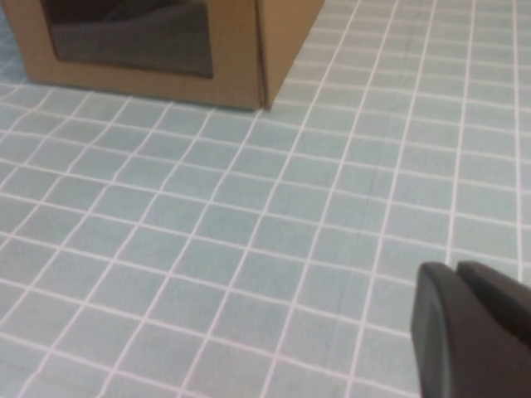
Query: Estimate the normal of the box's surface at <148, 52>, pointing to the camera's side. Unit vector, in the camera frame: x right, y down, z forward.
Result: x=-0.30, y=0.67, z=-0.68
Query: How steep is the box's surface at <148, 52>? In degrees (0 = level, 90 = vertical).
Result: 89 deg
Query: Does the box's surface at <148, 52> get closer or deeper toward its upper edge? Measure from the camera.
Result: closer
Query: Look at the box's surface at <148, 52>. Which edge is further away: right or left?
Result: left
